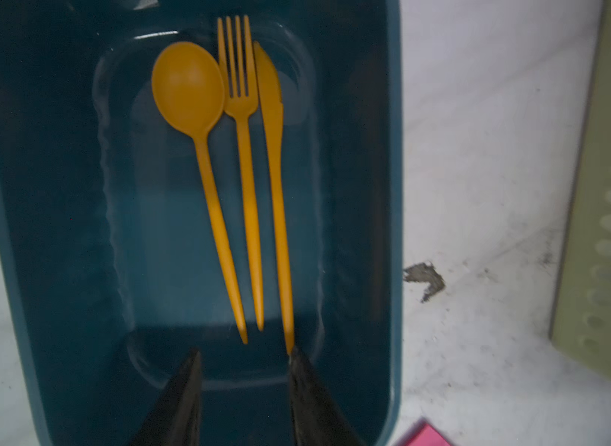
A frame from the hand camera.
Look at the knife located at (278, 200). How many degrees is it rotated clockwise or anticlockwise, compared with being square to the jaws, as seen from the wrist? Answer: 6 deg anticlockwise
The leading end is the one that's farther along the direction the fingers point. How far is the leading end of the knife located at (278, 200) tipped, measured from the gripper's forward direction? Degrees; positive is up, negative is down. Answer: 70
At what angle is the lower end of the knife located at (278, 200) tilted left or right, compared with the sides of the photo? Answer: 4 deg right
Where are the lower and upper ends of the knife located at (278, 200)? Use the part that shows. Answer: (289, 349) and (266, 39)
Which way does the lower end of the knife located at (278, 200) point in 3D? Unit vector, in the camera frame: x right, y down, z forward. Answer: [0.06, 0.99, 0.14]
